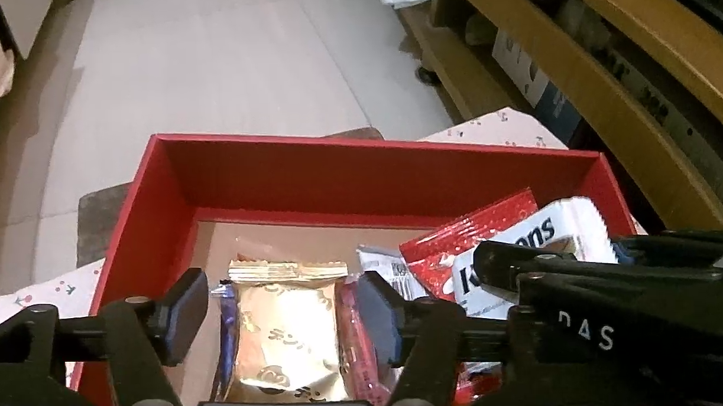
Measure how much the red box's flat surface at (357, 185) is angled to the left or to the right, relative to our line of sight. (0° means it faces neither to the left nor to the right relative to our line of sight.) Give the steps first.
Normal (right, down, forward): (0.03, 0.78, -0.63)
Result: right by 2°
